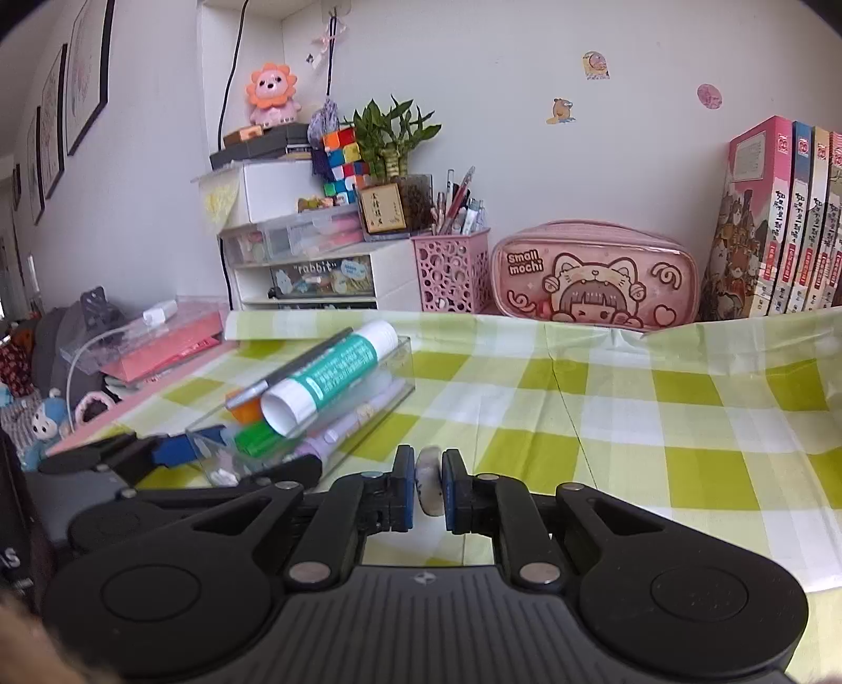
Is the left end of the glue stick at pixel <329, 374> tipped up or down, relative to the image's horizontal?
down
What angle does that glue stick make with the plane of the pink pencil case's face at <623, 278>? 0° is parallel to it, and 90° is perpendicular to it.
83°
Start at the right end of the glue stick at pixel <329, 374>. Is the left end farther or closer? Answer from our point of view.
closer
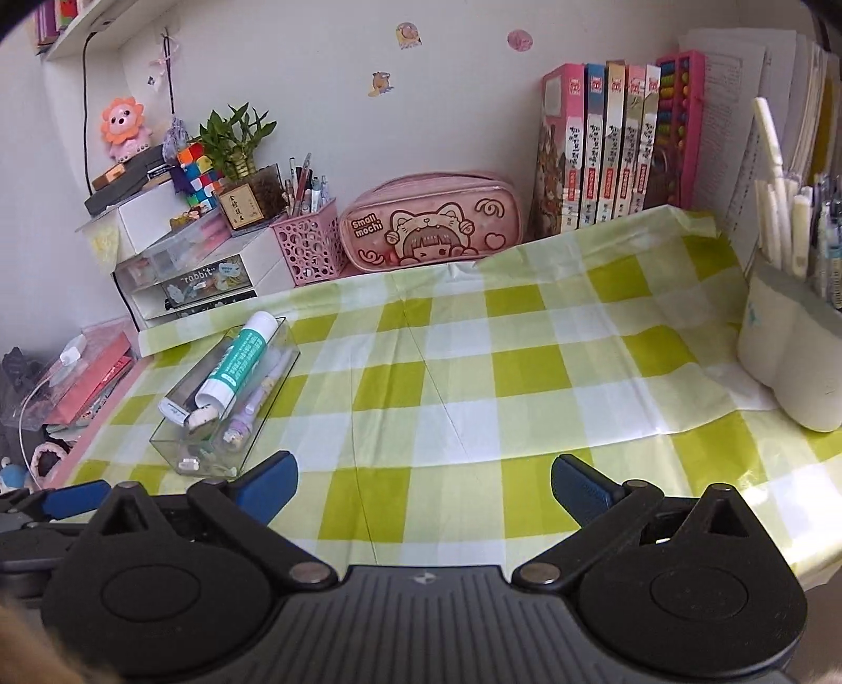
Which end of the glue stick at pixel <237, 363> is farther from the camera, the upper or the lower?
the upper end
